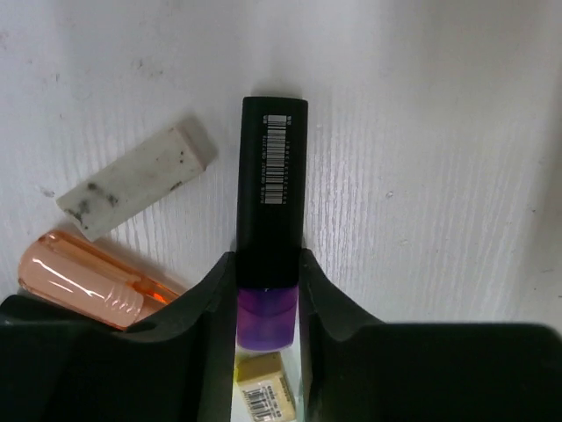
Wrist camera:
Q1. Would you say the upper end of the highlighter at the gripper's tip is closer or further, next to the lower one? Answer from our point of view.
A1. Closer

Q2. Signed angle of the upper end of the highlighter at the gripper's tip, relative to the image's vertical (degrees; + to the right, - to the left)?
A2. 2

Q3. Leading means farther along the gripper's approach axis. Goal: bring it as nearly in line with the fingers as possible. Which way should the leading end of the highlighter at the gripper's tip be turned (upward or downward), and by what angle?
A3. Turn it down by 53°

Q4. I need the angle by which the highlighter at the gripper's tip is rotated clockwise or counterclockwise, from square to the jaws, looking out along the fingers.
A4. CW by 4°

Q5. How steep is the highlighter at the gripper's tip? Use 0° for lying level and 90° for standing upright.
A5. 6°

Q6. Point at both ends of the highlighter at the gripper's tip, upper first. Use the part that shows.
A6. (274, 97) and (264, 351)

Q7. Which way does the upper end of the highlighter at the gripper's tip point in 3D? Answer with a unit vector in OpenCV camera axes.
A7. (0.04, -0.97, -0.22)

